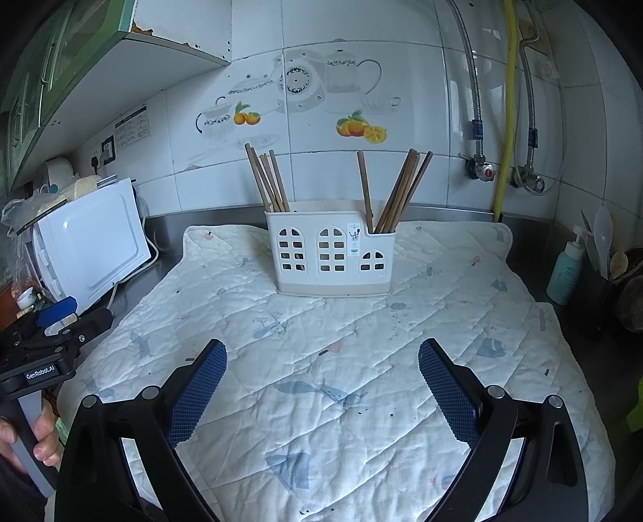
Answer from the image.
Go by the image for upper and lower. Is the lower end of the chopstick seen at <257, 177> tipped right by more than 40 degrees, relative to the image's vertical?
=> No
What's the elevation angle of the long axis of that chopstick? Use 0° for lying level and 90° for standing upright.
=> 80 degrees
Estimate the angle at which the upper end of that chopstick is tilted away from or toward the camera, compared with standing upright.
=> Toward by 1 degree
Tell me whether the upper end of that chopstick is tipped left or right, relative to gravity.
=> Left
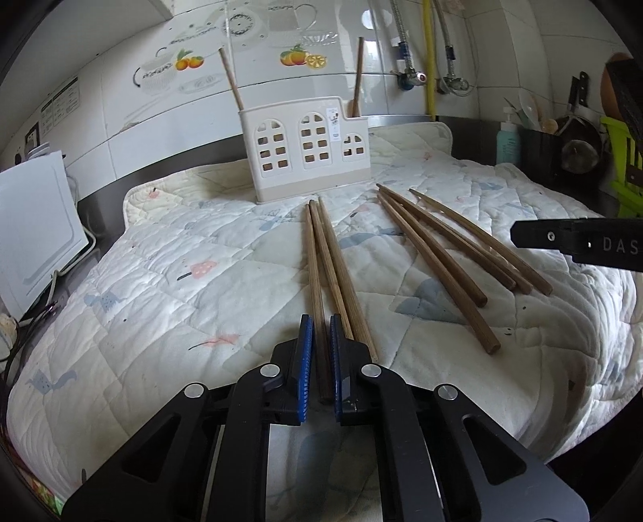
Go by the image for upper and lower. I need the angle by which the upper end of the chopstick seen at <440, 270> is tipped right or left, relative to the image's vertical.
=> Left by 37 degrees
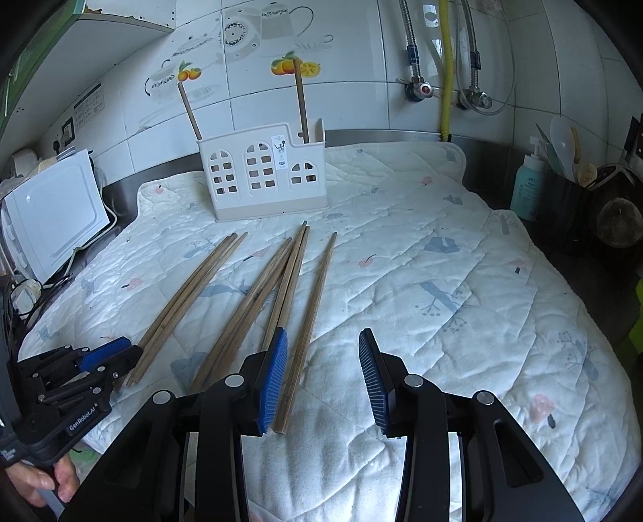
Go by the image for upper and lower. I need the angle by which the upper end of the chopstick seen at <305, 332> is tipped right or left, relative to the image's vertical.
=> Right by 16 degrees
